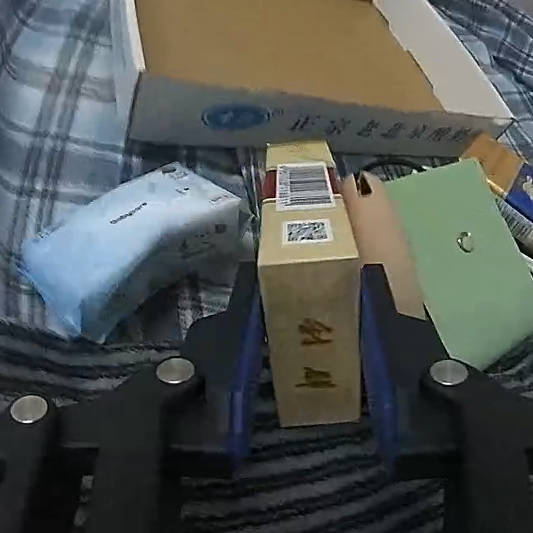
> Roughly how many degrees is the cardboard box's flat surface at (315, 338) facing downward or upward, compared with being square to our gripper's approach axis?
3 deg downward
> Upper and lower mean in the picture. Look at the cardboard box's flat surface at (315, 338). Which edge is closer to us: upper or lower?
the upper edge
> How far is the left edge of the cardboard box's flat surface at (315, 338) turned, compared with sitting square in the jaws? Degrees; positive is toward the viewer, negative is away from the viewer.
4
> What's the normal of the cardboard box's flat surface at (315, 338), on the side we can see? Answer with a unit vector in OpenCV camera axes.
x=-0.01, y=0.52, z=-0.85
